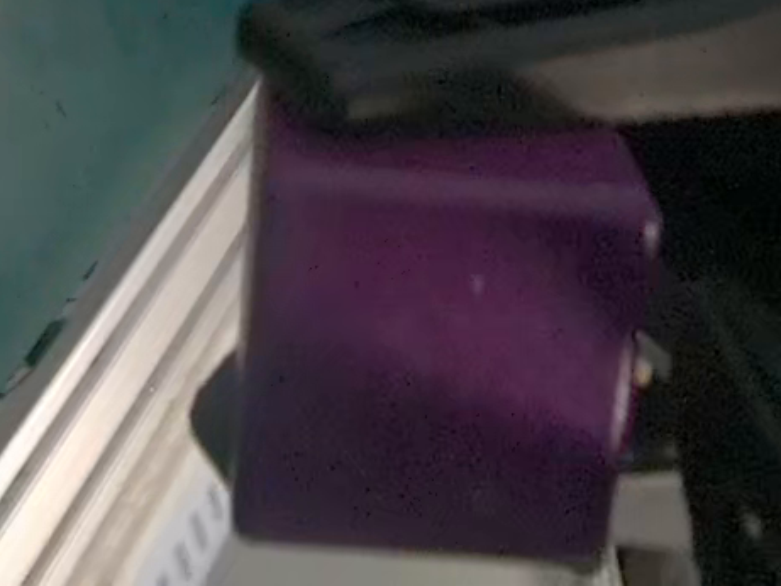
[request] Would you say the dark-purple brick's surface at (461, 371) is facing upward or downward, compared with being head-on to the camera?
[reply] Down
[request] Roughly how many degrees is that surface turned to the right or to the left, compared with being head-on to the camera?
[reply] Right by 6 degrees
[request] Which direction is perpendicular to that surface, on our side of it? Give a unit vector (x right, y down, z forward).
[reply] (0.03, 0.49, -0.87)
